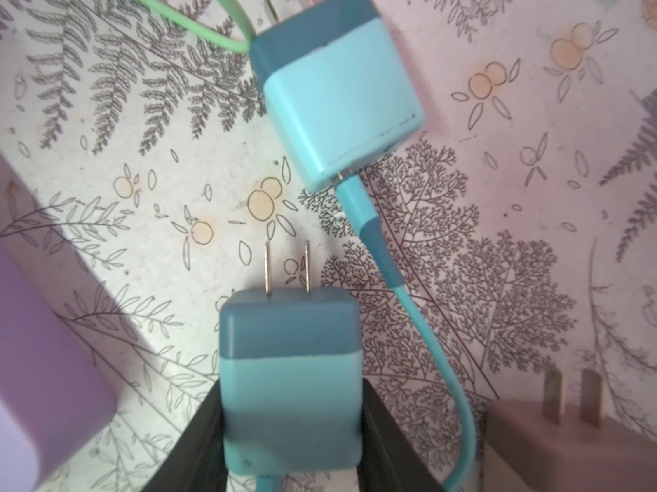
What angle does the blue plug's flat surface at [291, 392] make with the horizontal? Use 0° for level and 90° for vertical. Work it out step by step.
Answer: Normal (right, down, forward): x=0.14, y=0.01, z=-0.99
Up: x=0.14, y=-0.02, z=-0.99
Result: 2 deg
